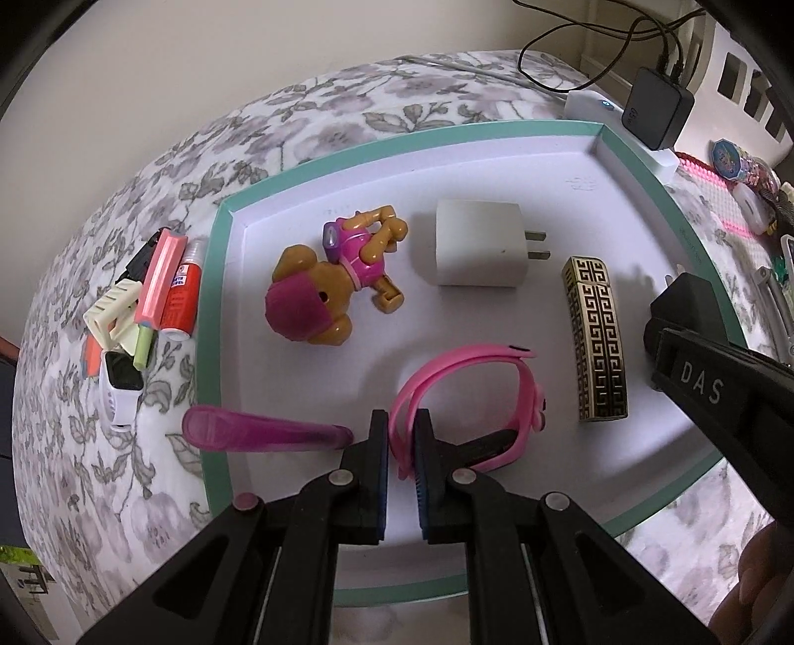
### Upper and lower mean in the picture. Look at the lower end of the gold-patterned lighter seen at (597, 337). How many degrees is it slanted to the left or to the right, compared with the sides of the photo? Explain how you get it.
Ends: lower (604, 420); upper (580, 254)
Result: 8 degrees to the right.

